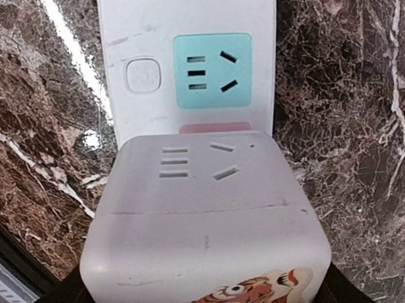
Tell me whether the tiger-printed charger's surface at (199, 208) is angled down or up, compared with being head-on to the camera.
Up
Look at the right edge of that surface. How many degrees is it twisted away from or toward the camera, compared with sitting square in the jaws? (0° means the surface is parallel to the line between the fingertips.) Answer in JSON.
{"direction": "toward", "degrees": 1}
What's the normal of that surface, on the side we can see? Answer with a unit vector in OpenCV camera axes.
x=-0.03, y=-0.84, z=-0.54
